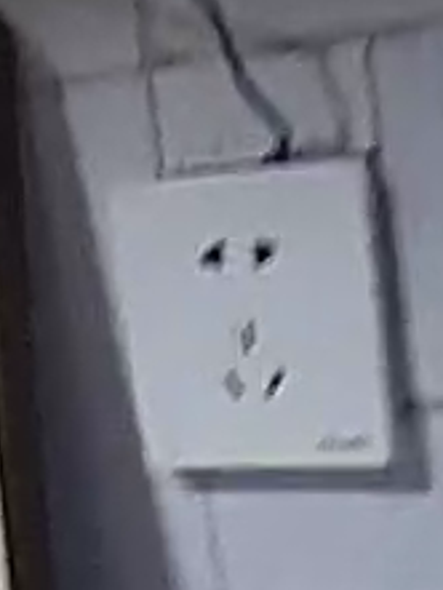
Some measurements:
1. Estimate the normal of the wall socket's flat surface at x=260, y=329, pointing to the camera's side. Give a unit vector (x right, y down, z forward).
x=-0.58, y=0.20, z=-0.79
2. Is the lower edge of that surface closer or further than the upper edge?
Further.
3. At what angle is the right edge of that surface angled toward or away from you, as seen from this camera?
35° toward.
